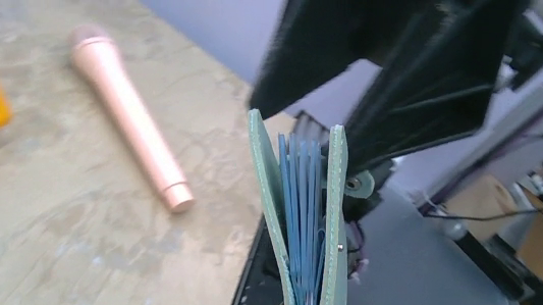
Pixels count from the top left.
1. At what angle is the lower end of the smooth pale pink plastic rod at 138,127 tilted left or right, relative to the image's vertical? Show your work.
Ends: lower 187,209; upper 78,26
Result: Right by 31°
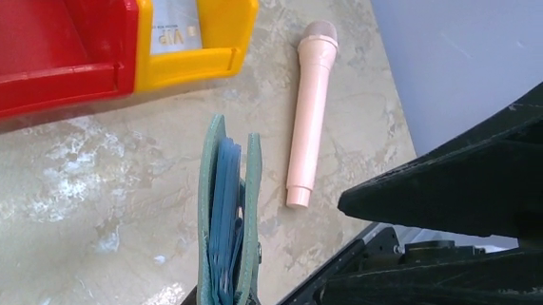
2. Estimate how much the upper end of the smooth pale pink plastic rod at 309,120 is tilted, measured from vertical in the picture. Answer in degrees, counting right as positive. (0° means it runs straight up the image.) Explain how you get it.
Ends: upper 322,21; lower 297,207
Result: 8
